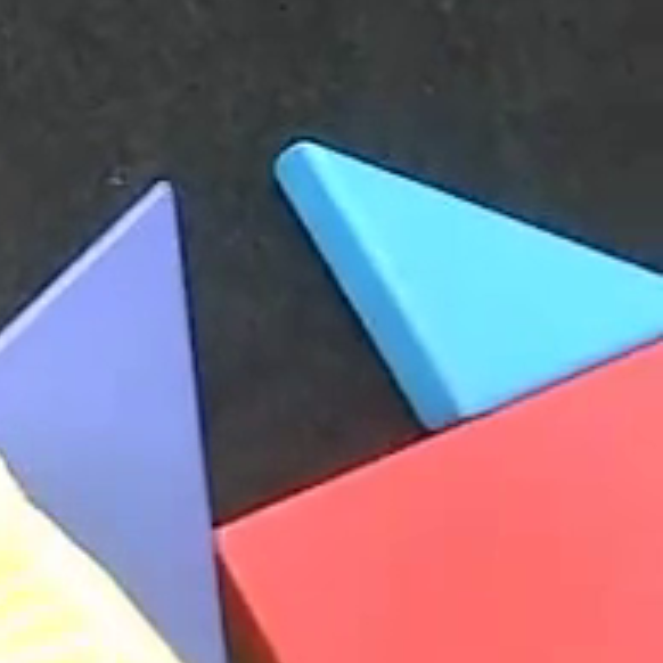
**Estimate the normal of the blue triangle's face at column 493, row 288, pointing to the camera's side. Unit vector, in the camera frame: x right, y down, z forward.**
(0.47, -0.26, -0.85)

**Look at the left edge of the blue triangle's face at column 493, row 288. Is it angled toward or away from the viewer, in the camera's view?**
Toward.

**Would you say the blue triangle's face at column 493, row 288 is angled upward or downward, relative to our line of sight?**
Up.

